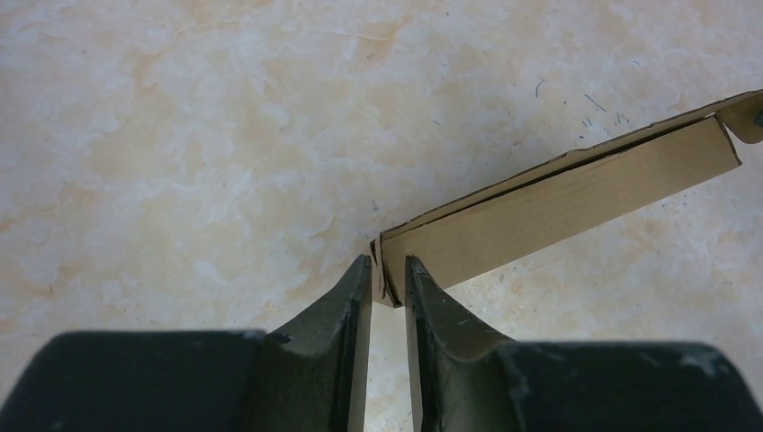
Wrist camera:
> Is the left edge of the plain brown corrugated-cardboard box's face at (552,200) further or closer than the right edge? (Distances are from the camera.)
closer
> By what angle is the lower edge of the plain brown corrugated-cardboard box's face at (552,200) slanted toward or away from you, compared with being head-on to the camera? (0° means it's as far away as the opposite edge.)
5° toward
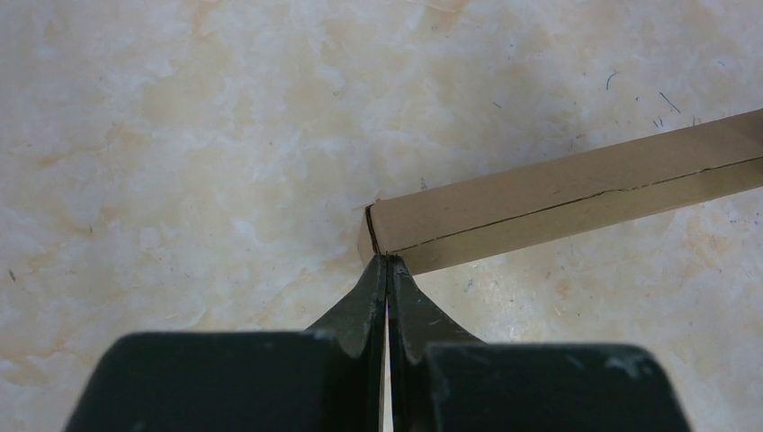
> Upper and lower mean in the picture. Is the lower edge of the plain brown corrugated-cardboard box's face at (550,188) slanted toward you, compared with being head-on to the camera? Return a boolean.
true
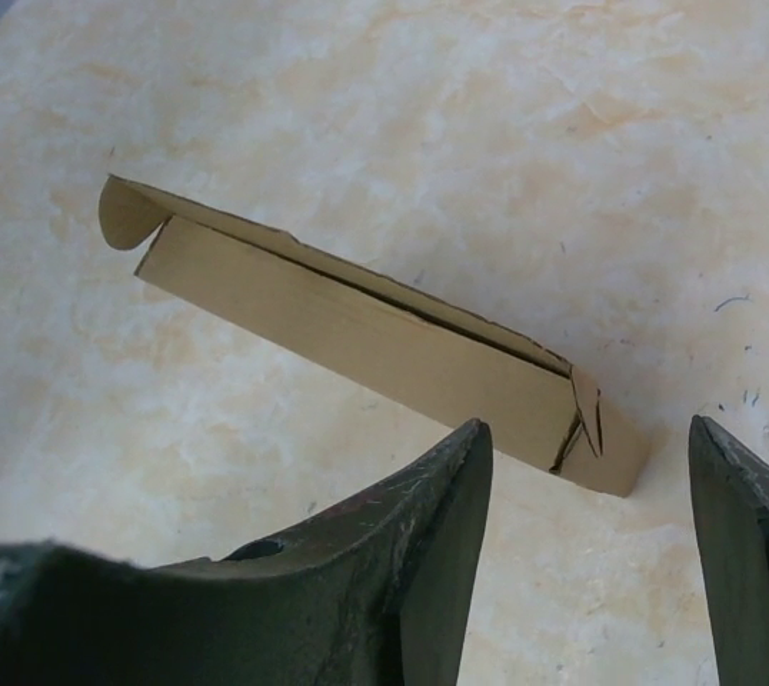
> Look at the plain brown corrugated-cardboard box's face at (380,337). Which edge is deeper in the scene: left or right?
left
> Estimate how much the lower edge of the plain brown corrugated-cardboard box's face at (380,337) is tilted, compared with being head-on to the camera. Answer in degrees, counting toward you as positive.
10
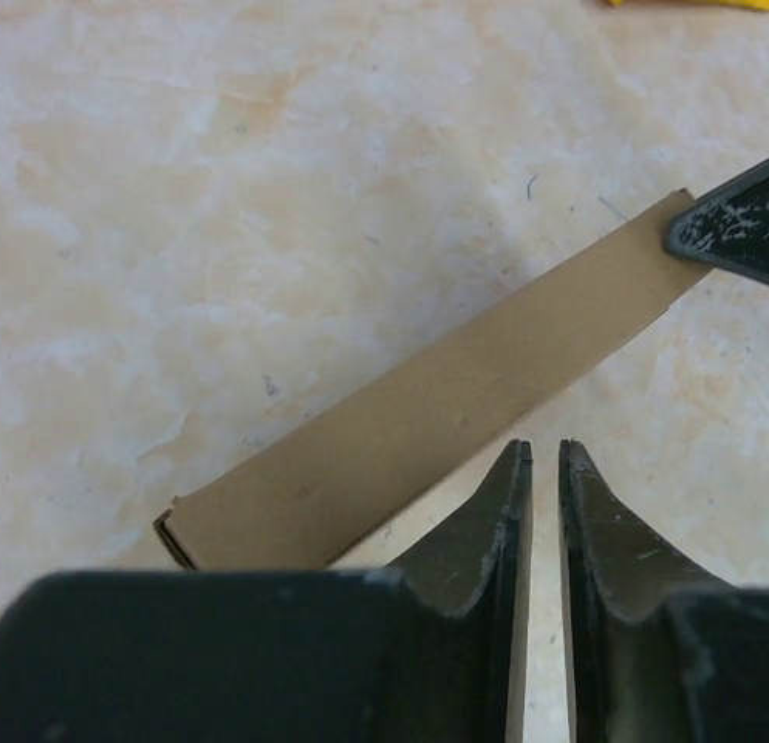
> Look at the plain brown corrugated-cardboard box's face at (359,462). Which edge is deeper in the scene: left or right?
right
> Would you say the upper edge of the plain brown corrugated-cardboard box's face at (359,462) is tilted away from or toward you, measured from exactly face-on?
away
